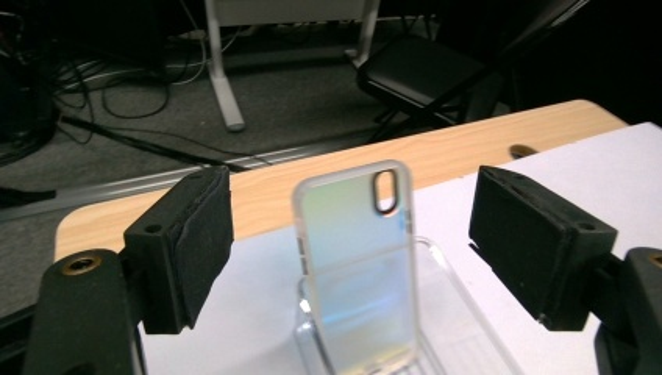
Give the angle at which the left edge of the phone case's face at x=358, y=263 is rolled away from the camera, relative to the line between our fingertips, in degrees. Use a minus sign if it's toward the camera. -23
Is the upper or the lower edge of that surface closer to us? the upper edge
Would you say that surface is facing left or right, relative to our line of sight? right
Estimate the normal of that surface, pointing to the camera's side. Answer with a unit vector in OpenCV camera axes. x=0.39, y=0.26, z=-0.88
